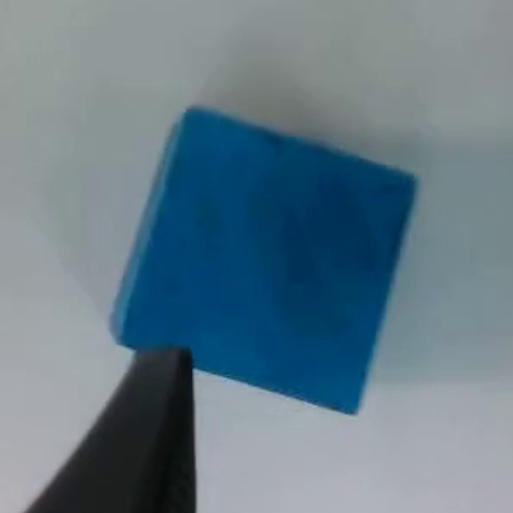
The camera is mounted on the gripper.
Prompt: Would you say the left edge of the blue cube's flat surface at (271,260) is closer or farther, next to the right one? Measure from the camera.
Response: Closer.

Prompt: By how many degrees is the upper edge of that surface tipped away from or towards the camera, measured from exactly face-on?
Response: 0°.

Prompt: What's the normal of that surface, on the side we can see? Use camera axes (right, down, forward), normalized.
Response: x=0.15, y=0.00, z=-0.99

